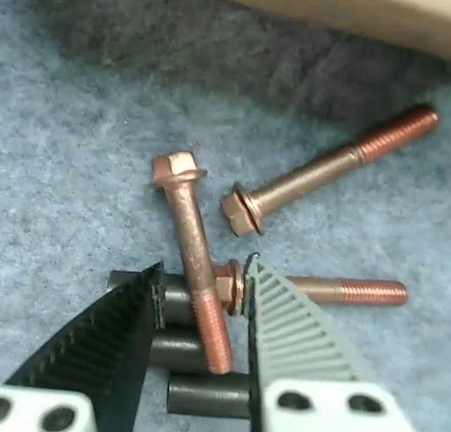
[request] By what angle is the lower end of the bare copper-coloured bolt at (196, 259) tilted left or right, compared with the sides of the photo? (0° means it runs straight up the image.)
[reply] right by 13°
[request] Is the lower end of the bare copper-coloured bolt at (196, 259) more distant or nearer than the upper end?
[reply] more distant
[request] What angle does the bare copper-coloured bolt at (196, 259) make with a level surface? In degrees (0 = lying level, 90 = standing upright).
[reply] 14°
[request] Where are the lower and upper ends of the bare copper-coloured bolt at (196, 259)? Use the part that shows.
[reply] (222, 373) and (172, 152)
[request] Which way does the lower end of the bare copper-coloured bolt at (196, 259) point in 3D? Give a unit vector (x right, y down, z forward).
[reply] [0.21, 0.97, 0.11]
